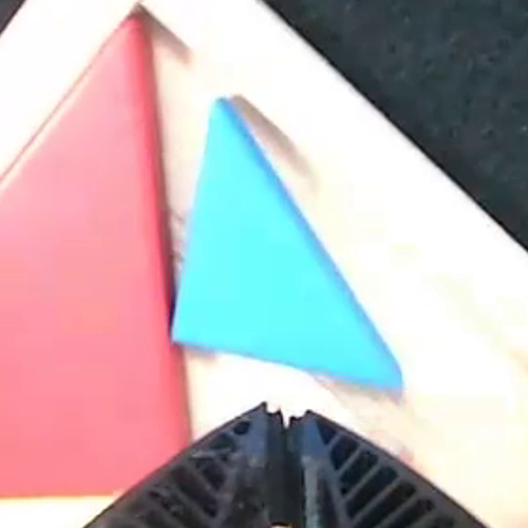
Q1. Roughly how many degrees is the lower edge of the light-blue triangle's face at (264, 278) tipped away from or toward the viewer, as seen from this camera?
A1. 18 degrees away from the viewer.

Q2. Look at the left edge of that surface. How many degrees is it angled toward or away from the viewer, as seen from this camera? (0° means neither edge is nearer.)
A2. 4 degrees away from the viewer.

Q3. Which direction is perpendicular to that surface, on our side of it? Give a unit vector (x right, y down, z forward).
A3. x=-0.07, y=0.29, z=-0.96

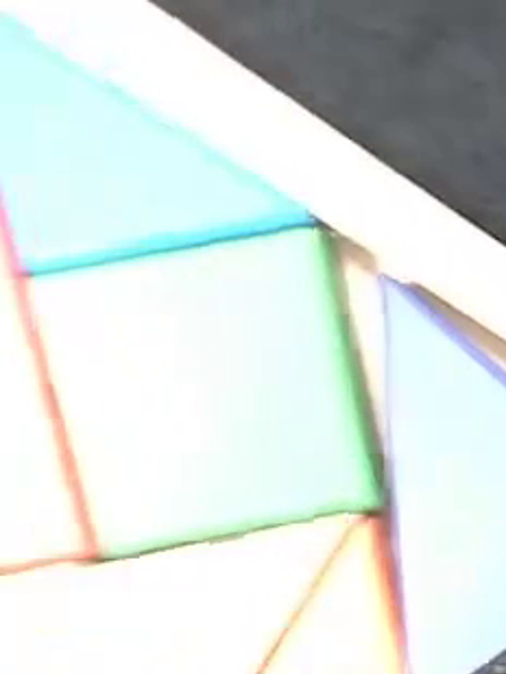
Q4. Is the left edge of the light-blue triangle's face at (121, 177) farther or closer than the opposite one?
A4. Farther.

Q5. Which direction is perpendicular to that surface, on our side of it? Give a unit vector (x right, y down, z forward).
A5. x=-0.29, y=-0.01, z=-0.96

